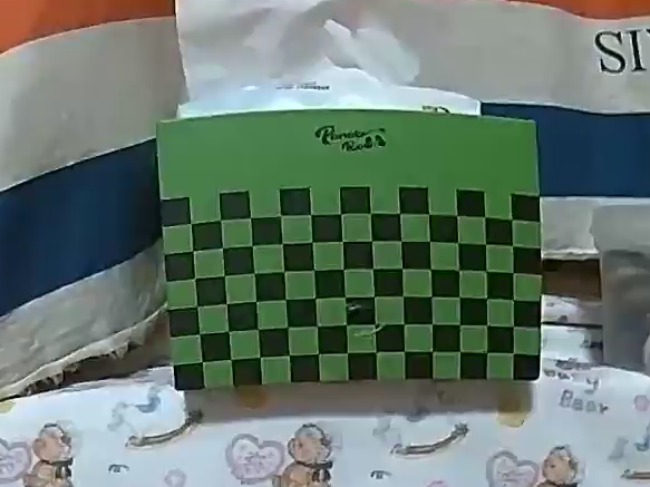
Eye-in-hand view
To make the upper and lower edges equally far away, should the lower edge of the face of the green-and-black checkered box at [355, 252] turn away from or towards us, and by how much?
Turn it 3 degrees away from us.

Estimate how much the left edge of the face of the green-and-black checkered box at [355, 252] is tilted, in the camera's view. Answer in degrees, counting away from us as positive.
-7

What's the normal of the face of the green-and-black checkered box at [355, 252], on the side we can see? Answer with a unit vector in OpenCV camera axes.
(0.07, -0.06, -1.00)

